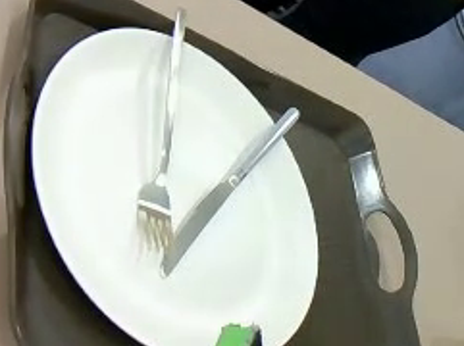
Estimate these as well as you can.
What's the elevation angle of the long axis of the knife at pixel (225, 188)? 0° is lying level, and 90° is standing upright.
7°
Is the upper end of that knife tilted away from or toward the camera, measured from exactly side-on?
away
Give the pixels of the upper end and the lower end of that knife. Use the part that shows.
(295, 108) and (157, 269)
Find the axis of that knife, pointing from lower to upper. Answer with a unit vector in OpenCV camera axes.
x=0.49, y=-0.55, z=0.67
